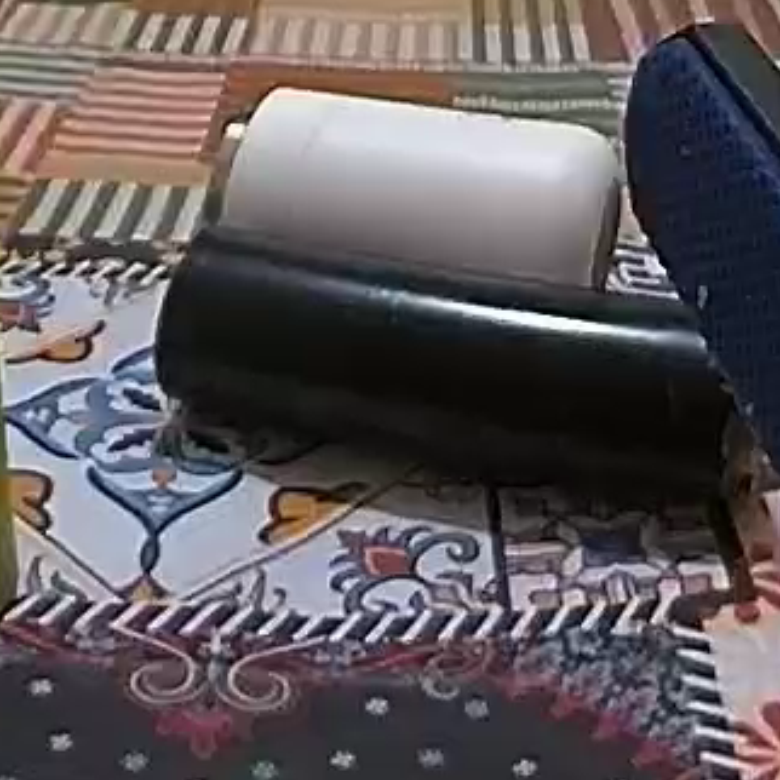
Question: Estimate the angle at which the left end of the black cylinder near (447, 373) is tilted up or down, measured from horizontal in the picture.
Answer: 10° up

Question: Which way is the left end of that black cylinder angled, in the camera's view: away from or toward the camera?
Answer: away from the camera

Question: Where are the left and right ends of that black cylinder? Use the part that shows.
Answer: (159, 312) and (736, 417)

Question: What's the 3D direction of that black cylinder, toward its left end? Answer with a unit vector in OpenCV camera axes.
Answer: (-0.95, -0.22, 0.22)

